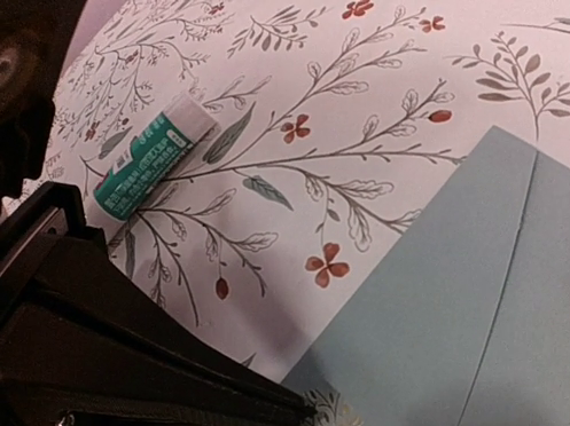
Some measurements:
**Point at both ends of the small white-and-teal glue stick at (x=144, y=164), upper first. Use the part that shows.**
(x=201, y=106) and (x=91, y=227)

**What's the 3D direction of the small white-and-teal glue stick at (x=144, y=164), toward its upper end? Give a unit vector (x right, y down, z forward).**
x=0.73, y=-0.69, z=-0.05

